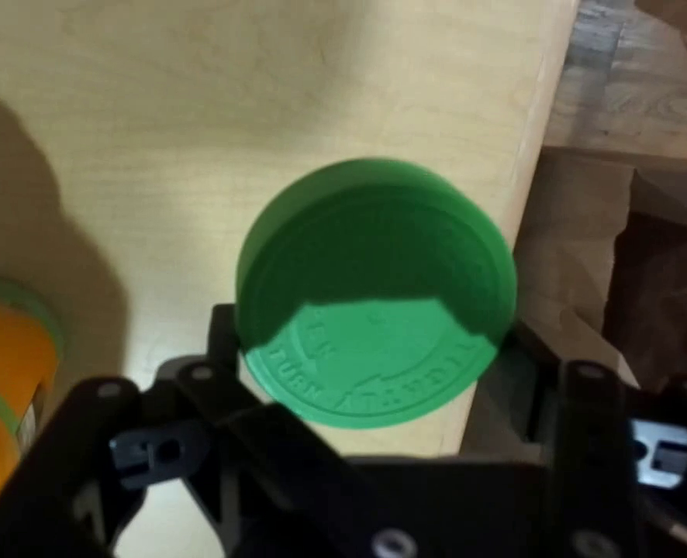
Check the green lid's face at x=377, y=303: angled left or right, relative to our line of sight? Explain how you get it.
Normal (right, down, forward): [0.22, 0.39, -0.89]
Result: Right
